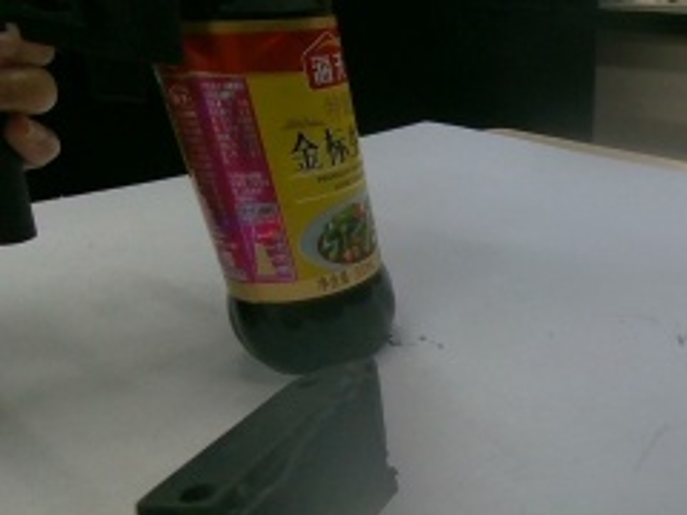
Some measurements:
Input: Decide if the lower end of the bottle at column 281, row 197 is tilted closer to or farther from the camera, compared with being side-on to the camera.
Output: Farther
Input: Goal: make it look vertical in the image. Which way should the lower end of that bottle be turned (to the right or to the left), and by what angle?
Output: Turn it 13° left
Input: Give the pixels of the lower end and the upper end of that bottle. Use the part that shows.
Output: column 320, row 366 and column 237, row 0
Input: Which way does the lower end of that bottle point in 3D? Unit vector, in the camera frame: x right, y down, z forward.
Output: x=0.14, y=0.93, z=0.33
